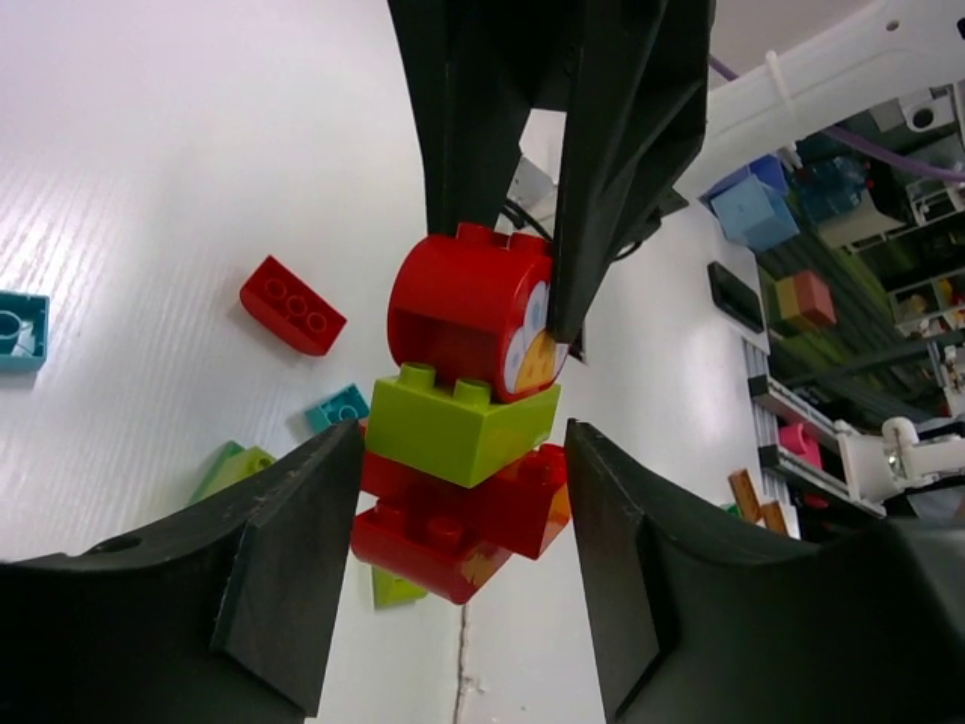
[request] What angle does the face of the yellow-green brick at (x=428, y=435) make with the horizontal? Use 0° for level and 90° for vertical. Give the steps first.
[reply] Normal (right, down, forward): [-0.39, 0.10, -0.92]
Up: [0.66, -0.30, -0.69]
Result: 70°
